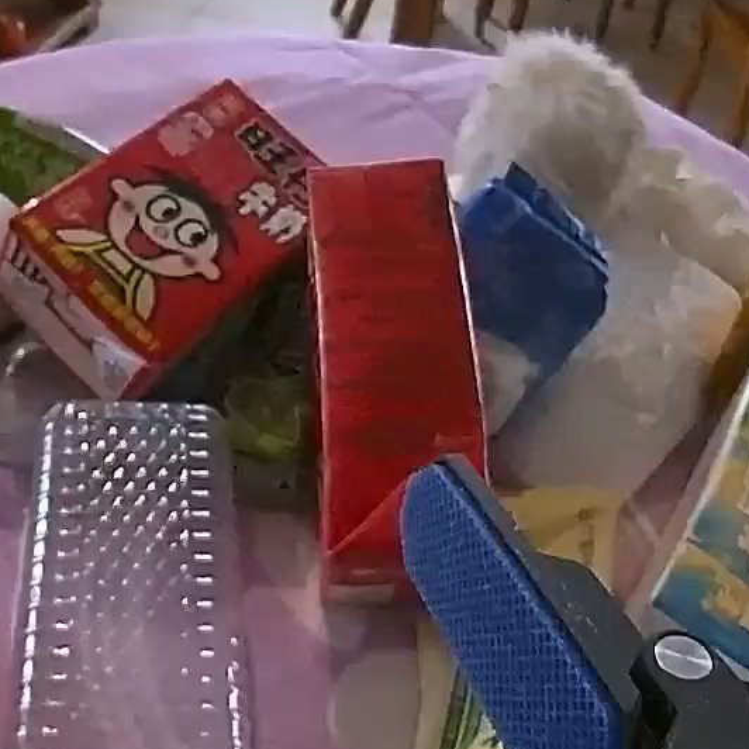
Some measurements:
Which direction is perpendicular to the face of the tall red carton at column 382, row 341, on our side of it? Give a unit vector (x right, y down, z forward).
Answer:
[0.04, -0.43, -0.90]
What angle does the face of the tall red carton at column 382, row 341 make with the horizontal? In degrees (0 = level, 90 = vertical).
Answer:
23 deg
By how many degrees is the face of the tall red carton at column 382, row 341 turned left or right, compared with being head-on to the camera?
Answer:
right by 3 deg
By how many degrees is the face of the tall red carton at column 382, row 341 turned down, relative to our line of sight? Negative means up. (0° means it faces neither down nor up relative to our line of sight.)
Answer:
-28
